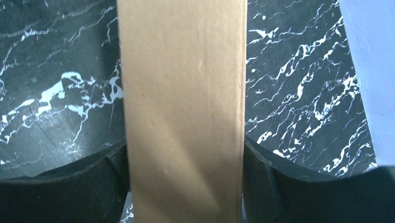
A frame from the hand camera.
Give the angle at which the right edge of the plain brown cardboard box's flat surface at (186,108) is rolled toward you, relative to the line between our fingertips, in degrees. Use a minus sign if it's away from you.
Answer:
-1
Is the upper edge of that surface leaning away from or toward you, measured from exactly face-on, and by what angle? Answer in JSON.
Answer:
{"direction": "toward", "degrees": 6}
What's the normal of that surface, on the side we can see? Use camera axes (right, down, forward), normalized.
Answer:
(0.03, 0.13, -0.99)
